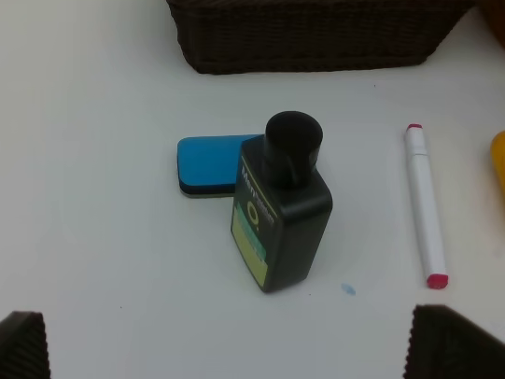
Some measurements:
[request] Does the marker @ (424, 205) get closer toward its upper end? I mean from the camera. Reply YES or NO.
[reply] NO
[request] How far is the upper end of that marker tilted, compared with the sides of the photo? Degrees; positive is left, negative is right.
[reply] 9
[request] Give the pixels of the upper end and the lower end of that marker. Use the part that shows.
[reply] (411, 124) and (437, 289)
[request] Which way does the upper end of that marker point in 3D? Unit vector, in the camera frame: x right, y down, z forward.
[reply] [0.05, -0.80, 0.60]
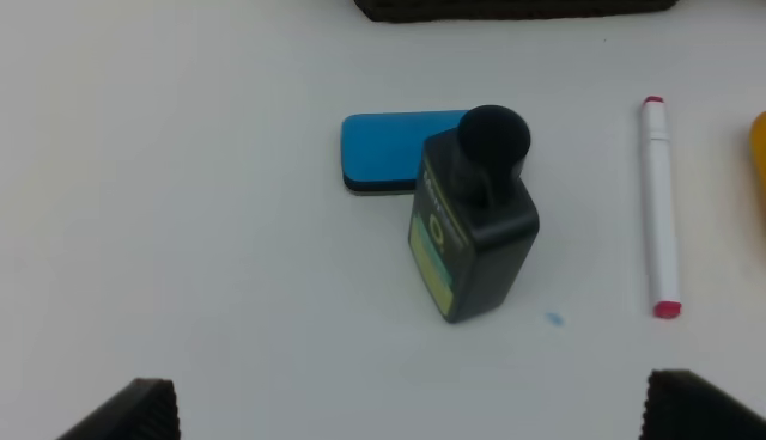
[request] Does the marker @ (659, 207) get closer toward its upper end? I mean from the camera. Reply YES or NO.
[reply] NO
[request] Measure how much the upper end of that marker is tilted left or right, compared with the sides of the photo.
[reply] left by 4 degrees
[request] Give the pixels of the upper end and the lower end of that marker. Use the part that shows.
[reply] (652, 97) and (666, 318)
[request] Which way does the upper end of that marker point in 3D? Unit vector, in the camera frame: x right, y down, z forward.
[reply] [0.12, -0.87, 0.48]
